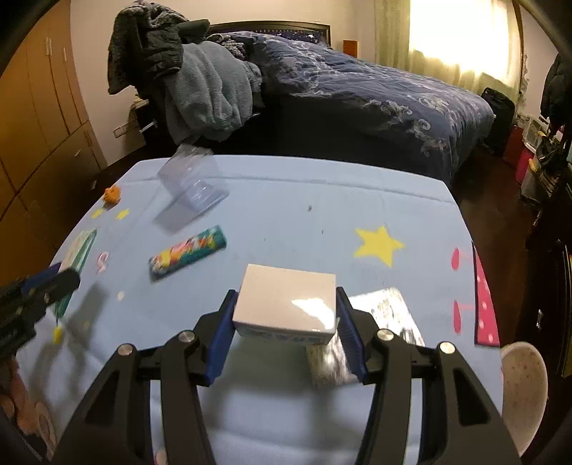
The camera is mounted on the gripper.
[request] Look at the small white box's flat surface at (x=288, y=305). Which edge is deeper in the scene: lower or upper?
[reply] Upper
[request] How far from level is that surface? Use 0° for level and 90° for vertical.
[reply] 5°
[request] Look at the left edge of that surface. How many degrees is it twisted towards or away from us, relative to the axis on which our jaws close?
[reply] 2° towards
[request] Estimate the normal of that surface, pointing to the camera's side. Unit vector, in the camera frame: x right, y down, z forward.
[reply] [0.03, -0.71, -0.71]
